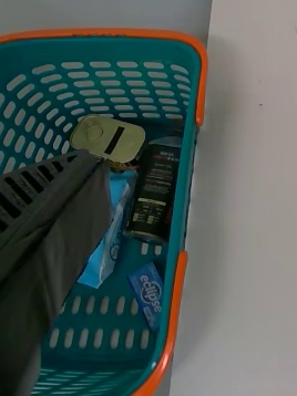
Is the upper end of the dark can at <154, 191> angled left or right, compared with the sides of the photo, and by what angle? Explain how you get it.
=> Ends: upper <162, 143>; lower <147, 241>
Result: 9 degrees right.
